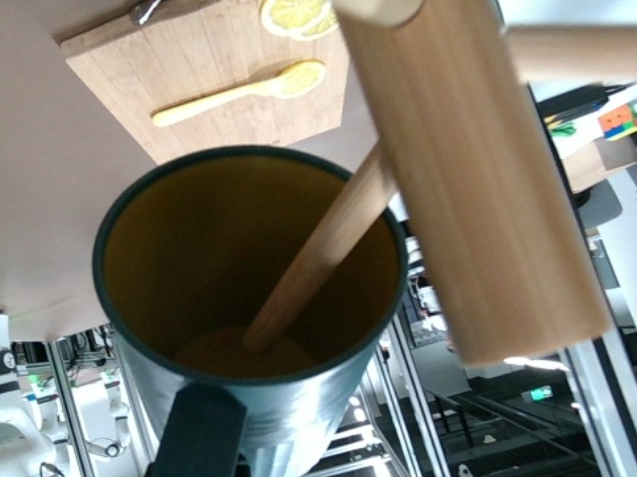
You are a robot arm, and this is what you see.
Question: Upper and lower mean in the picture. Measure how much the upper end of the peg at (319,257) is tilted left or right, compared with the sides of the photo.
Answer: 37° right

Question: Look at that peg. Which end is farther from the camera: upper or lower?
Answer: lower

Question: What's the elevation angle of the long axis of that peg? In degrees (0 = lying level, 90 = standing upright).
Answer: 16°

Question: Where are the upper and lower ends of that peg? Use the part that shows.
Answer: (396,156) and (249,349)

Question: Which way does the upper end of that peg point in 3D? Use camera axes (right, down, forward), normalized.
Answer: (0.41, -0.58, -0.70)

